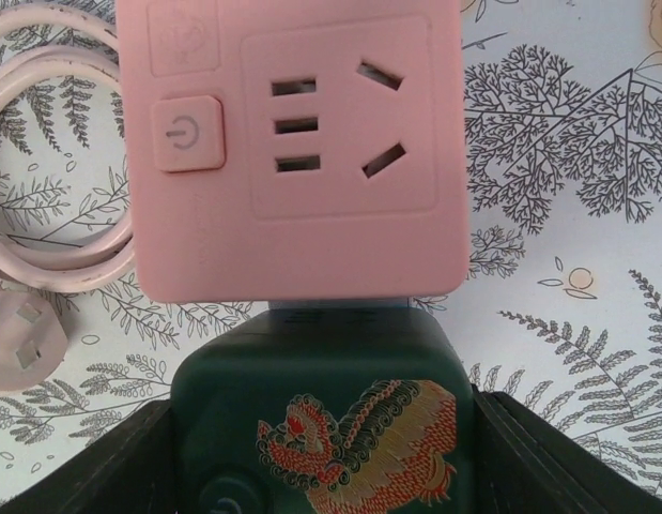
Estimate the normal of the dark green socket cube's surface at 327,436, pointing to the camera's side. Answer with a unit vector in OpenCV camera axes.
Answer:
[-0.10, 0.01, -0.99]
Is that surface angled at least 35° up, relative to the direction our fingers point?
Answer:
No
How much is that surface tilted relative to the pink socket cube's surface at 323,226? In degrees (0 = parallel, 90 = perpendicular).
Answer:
4°
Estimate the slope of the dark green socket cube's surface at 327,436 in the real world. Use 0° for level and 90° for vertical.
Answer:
4°
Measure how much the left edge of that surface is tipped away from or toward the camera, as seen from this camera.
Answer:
Away by 7°
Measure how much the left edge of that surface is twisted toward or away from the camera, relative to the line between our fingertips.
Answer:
Away by 5°
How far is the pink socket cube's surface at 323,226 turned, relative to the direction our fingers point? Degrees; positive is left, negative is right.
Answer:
6
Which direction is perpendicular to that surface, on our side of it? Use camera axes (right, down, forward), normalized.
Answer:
[-0.11, 0.08, -0.99]
